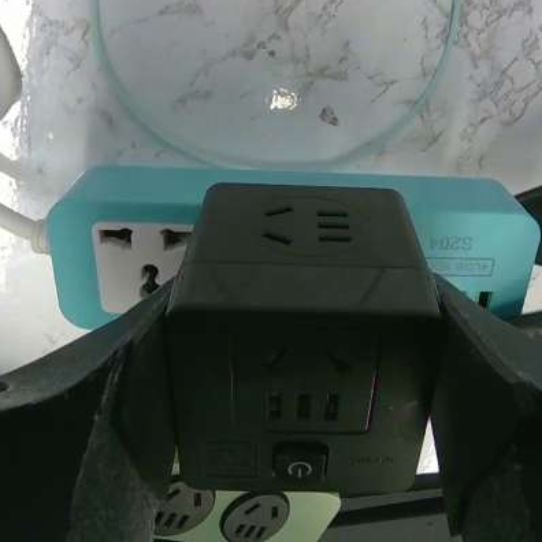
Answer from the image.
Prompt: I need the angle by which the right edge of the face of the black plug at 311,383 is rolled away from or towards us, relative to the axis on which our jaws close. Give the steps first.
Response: Normal (right, down, forward): [-0.02, 0.48, -0.88]
Line between the fingertips: [1.00, 0.00, -0.08]
Result: Away by 3 degrees

